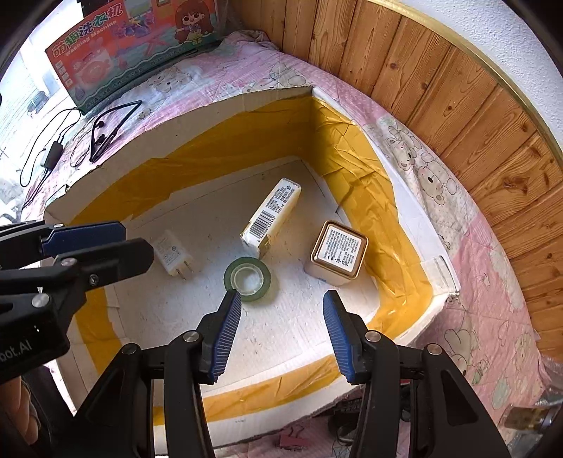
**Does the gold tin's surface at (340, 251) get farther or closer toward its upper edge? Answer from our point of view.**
farther

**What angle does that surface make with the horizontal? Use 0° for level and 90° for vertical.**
1 deg

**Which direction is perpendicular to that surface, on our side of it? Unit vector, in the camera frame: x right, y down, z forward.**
x=0.04, y=-0.36, z=-0.93

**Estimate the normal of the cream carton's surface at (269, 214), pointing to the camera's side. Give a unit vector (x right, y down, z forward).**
x=0.01, y=-0.38, z=-0.92

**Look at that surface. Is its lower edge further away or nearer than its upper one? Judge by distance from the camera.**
nearer

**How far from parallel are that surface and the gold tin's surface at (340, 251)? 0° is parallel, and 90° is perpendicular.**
2 deg

